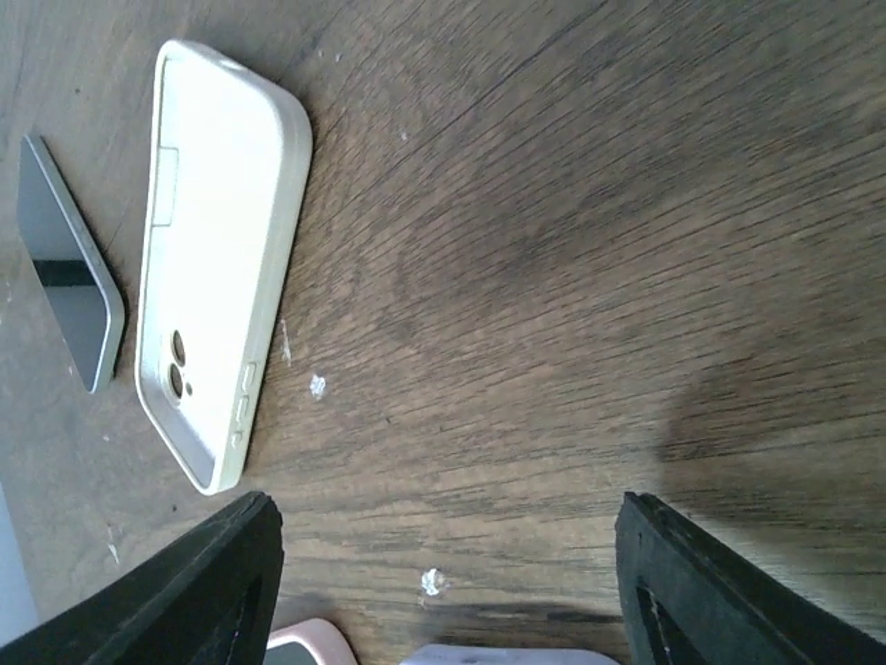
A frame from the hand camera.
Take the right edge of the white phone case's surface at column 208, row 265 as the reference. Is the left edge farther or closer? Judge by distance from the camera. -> Farther.
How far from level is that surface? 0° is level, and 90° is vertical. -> 1 degree.
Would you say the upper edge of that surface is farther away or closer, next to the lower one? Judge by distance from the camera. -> Closer.
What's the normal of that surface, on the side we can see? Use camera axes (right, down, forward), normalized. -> x=-0.65, y=0.18, z=-0.74
